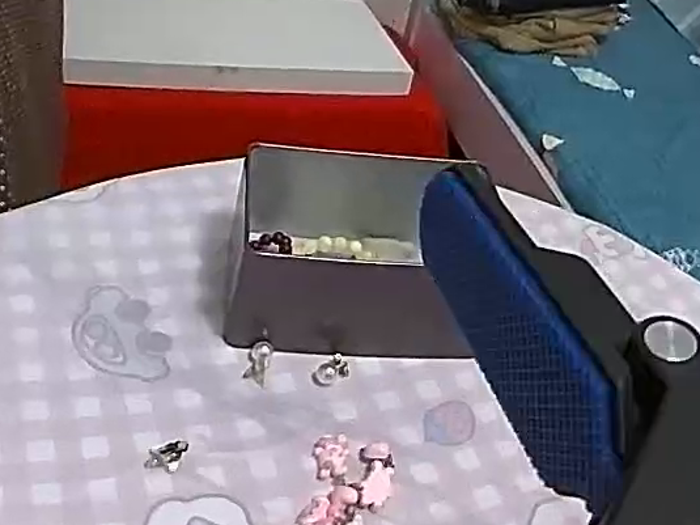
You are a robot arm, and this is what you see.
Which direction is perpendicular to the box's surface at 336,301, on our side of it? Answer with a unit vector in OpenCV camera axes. x=0.09, y=0.68, z=-0.73
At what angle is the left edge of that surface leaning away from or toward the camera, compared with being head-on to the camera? Toward by 6°
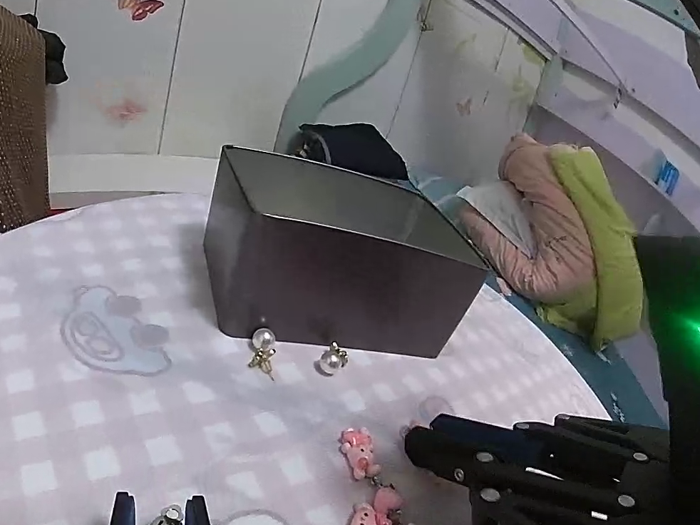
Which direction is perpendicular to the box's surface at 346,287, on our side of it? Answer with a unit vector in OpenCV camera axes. x=0.33, y=0.56, z=-0.76
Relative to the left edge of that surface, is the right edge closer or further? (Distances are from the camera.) Further
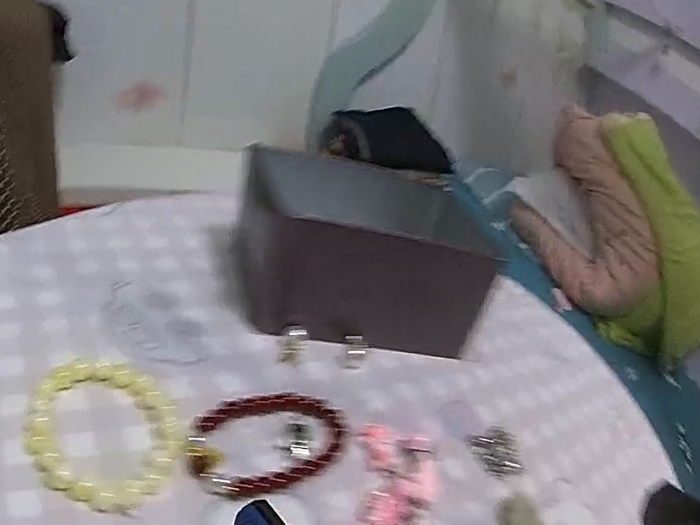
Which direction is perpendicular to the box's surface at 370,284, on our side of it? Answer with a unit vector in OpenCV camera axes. x=0.27, y=0.53, z=-0.80
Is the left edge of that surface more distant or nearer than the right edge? Nearer
